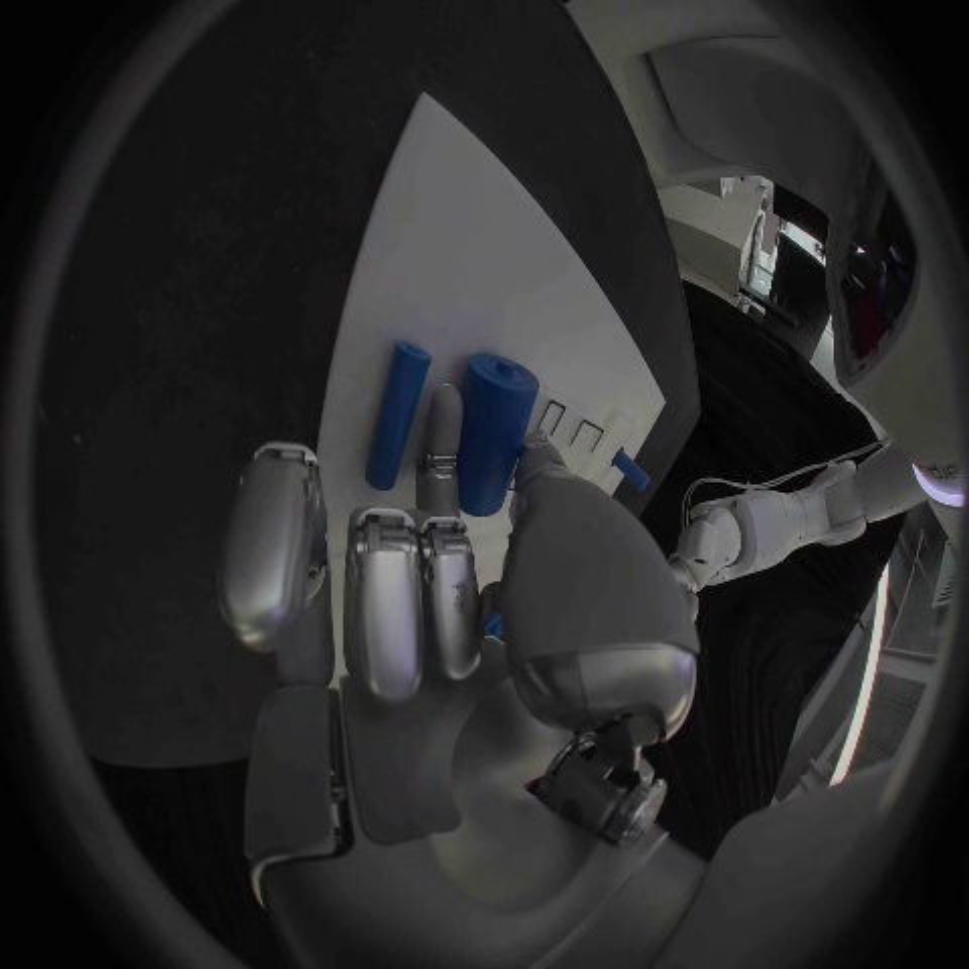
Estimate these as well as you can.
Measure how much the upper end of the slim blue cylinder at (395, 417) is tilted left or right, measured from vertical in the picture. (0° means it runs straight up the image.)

14° right.

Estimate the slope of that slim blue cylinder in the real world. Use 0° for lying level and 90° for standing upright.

1°.

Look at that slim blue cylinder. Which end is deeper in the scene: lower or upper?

Lower.

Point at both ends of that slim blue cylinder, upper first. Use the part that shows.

(414, 345) and (379, 489)

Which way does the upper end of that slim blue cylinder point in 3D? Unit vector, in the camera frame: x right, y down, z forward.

[0.40, -0.80, -0.44]

